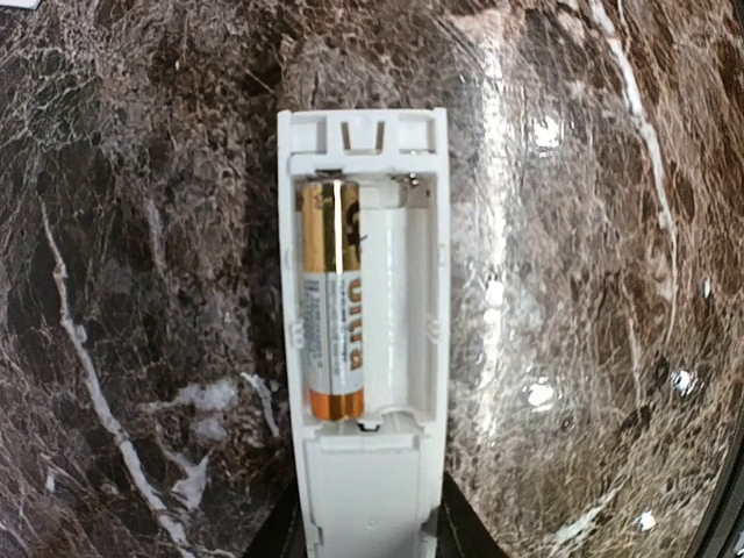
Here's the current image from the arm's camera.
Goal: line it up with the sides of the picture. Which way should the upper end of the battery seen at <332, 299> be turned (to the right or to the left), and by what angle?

turn it 2° right

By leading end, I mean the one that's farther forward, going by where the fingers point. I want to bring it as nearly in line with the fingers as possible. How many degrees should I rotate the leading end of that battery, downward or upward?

turn it 70° down

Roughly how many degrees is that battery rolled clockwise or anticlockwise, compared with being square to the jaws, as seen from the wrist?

1° anticlockwise

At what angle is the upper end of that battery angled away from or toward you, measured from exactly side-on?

7° toward

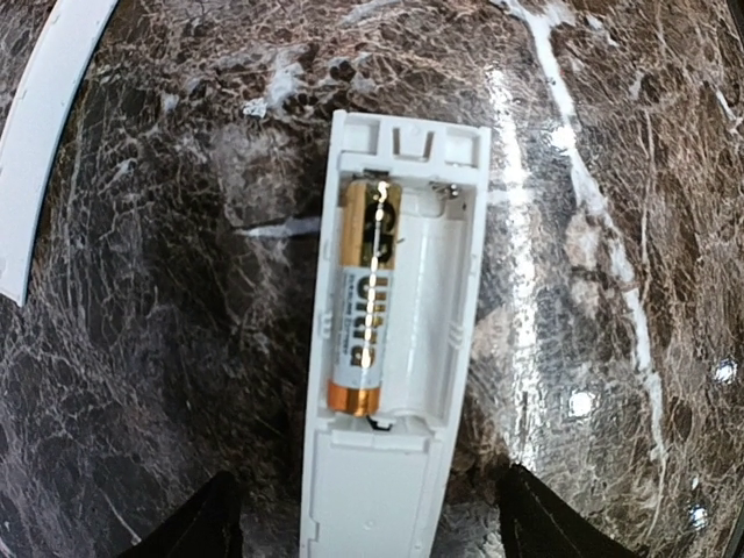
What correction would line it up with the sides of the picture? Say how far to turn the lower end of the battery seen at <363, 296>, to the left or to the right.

turn it 7° right

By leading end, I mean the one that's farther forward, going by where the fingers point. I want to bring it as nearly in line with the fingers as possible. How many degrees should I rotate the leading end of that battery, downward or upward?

turn it 68° down

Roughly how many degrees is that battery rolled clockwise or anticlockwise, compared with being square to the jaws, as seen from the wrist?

9° clockwise

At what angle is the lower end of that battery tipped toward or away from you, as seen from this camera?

4° away

